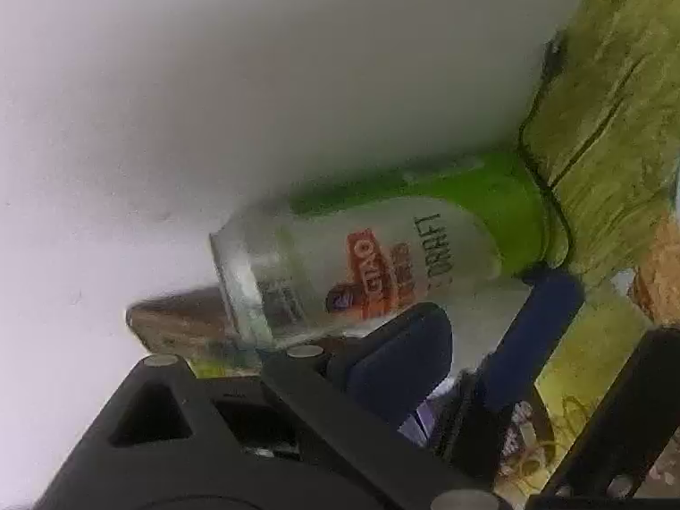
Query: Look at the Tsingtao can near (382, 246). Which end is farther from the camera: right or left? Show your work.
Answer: Ends: right (544, 197); left (223, 295)
Axis, left to right (right, down, forward): (0.95, -0.29, 0.16)
Result: the right end
